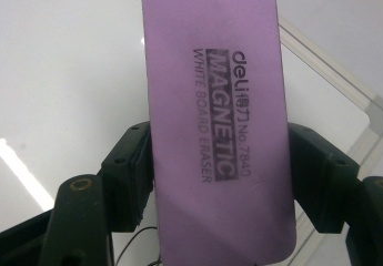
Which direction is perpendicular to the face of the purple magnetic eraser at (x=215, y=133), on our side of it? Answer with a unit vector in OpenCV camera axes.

(0.07, 0.02, -1.00)

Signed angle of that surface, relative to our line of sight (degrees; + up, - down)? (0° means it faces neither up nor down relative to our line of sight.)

-1

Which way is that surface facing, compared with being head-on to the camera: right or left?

right

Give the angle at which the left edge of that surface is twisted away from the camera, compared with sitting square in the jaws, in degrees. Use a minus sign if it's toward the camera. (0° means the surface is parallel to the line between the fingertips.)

-5

